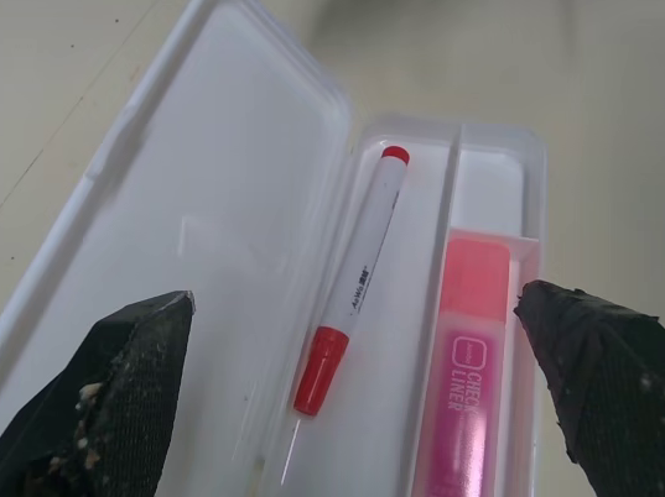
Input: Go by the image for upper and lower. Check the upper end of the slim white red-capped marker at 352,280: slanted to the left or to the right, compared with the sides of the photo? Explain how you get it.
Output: Ends: upper 400,147; lower 305,413
Result: Right.
